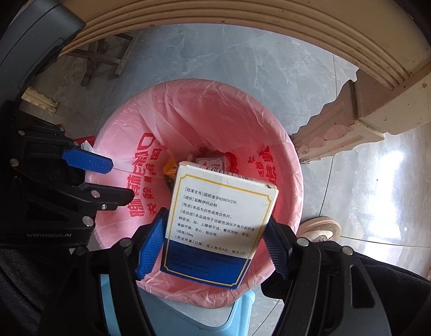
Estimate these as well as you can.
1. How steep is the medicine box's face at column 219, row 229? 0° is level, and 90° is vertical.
4°
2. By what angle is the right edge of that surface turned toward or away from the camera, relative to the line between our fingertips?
6° toward
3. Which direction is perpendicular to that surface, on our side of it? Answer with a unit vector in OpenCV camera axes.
x=-0.10, y=-0.03, z=-0.99
